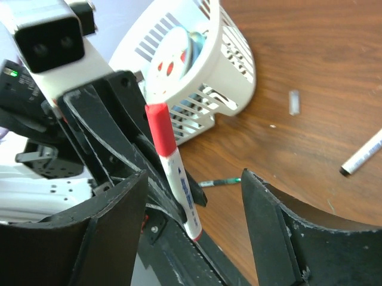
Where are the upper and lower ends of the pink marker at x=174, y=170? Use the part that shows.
x=150, y=104 and x=199, y=239
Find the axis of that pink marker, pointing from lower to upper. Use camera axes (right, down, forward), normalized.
x=-0.23, y=-0.80, z=-0.55
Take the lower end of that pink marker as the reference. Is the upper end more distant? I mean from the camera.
No
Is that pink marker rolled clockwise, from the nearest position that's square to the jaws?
No
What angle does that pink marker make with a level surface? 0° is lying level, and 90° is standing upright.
50 deg
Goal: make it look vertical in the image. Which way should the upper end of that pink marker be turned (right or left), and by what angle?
Turn it right by 20 deg
